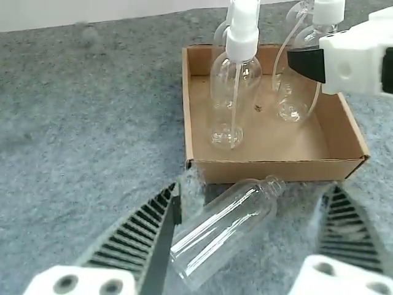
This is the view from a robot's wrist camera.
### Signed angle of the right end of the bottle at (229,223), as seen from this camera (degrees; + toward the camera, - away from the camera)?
-20

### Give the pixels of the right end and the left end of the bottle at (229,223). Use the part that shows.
(278,176) and (177,272)

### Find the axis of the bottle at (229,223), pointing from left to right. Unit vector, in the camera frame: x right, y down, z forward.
[0.74, -0.54, 0.40]

